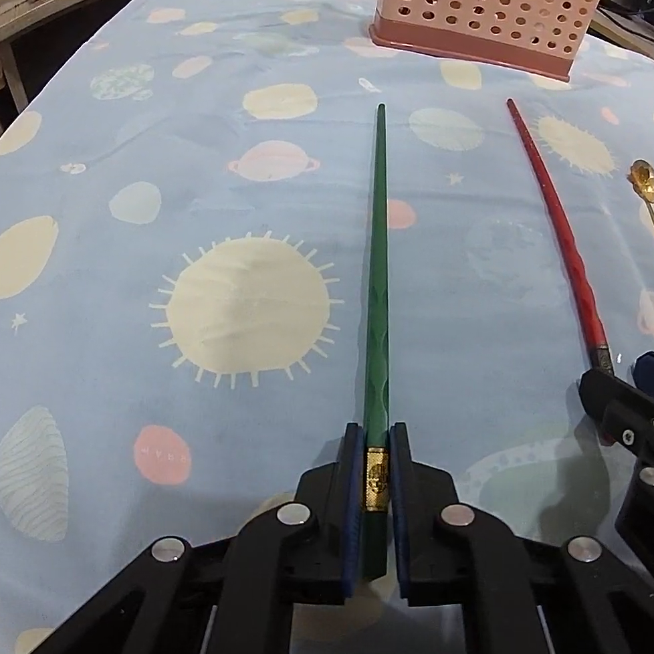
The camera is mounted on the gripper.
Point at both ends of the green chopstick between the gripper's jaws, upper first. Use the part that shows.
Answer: (380, 104) and (374, 579)
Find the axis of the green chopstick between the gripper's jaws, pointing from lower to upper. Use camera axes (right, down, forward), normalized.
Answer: (0.08, -0.85, 0.53)
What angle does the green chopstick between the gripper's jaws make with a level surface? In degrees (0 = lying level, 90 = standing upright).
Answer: 3 degrees
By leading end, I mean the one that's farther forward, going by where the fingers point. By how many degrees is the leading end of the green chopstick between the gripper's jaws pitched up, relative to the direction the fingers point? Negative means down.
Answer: 43
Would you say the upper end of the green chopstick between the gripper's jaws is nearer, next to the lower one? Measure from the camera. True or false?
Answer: False
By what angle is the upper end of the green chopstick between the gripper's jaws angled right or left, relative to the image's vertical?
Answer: Right by 1 degree
